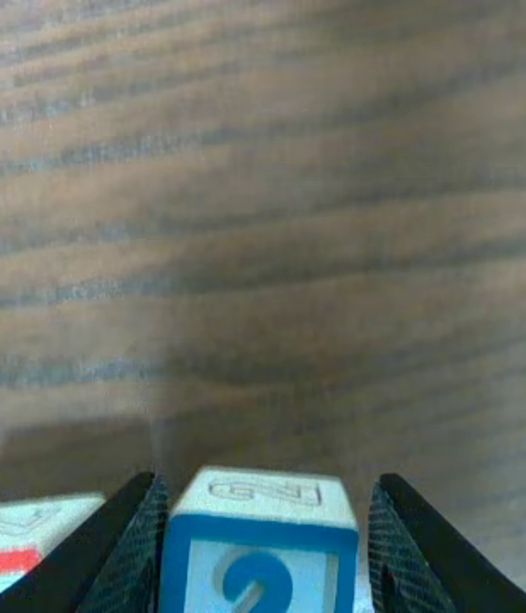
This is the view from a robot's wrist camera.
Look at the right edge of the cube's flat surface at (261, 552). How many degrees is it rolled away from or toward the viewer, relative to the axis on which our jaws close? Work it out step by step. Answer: Normal (right, down, forward): (-0.04, 0.05, -1.00)
Line between the fingertips: (1.00, 0.01, 0.00)
Result: toward by 3 deg
